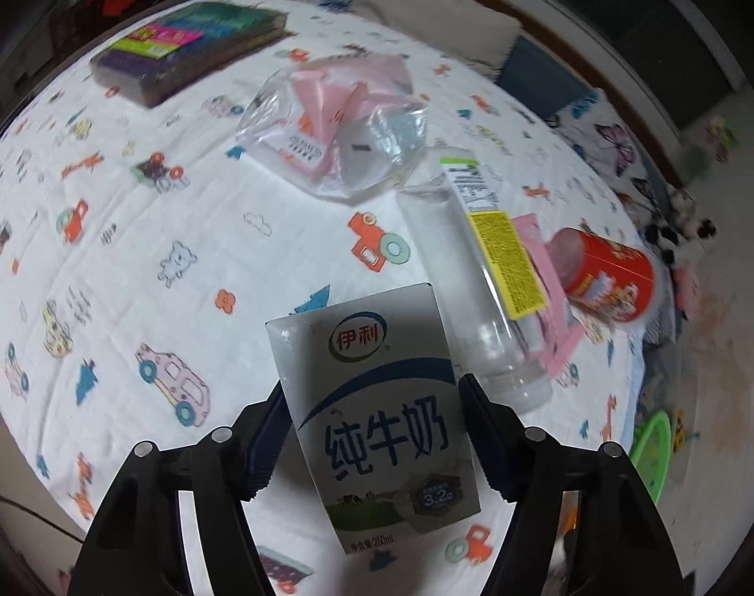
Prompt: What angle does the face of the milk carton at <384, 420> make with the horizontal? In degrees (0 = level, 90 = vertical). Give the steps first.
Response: Normal (right, down, forward): x=0.14, y=-0.17, z=-0.97
Up: x=0.29, y=-0.30, z=-0.91
Result: 12°

